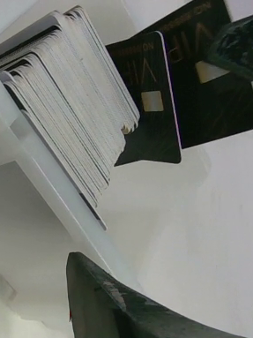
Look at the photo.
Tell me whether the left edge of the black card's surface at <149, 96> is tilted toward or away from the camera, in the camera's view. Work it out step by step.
Normal (right, down, forward): (-0.59, 0.26, -0.76)
Result: Away from the camera.
